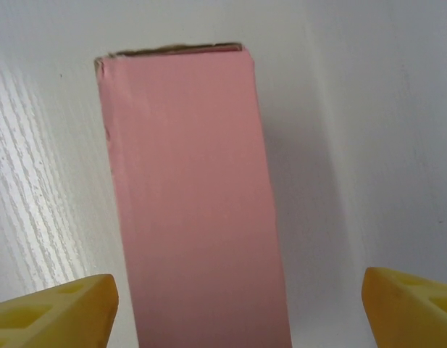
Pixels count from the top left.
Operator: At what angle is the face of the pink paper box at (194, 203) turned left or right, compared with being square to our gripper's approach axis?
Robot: 9° right
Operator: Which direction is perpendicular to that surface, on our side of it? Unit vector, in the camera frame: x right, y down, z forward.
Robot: [0.10, 0.02, -1.00]
